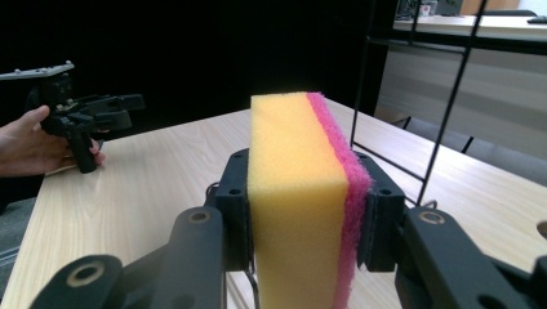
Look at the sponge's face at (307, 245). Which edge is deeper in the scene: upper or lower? the lower edge
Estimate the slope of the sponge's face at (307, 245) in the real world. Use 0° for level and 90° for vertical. 89°
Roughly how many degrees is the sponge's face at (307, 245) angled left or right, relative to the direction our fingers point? 2° right
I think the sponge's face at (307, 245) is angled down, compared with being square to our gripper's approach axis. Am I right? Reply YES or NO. YES
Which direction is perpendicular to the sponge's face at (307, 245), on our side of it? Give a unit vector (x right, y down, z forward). [0.05, 0.48, -0.88]
